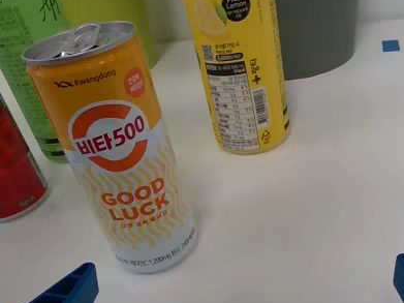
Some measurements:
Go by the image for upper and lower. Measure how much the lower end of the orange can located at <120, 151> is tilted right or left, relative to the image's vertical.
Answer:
20 deg right.
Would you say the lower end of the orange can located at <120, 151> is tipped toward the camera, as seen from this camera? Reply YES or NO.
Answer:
NO
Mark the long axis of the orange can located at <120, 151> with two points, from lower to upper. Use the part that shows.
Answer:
<163, 268> and <76, 27>
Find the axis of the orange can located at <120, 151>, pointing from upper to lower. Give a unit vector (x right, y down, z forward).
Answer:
x=0.20, y=0.84, z=0.51
